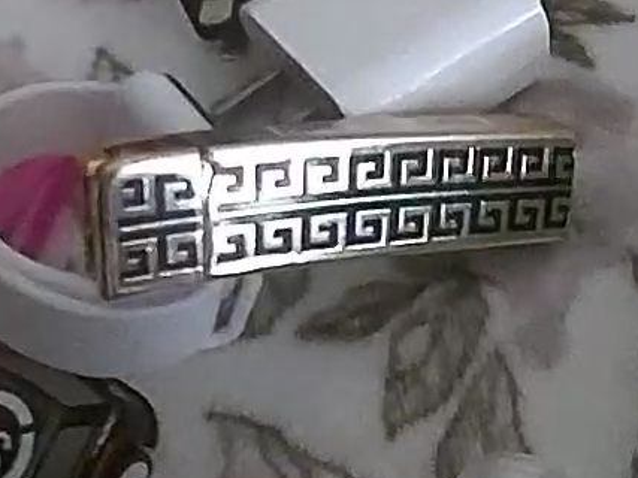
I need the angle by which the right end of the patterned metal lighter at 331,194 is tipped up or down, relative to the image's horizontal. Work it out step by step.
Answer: Ends: right 577,173; left 88,230
Result: 7° up
